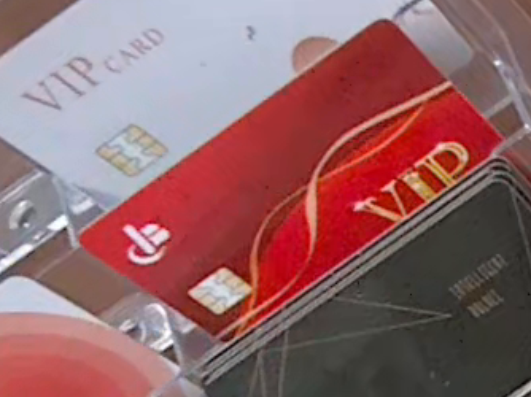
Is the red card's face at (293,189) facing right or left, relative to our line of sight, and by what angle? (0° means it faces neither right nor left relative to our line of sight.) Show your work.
Normal (right, down, forward): (-0.31, 0.17, -0.93)
Result: Left by 18°
